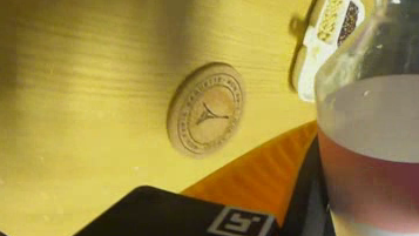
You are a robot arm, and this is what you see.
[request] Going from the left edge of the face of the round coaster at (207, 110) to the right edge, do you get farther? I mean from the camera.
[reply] Yes
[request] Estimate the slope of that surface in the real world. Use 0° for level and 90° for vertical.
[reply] 1°
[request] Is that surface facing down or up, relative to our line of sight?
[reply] Down
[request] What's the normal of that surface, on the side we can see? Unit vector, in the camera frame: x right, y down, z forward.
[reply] [0.72, 0.27, -0.64]
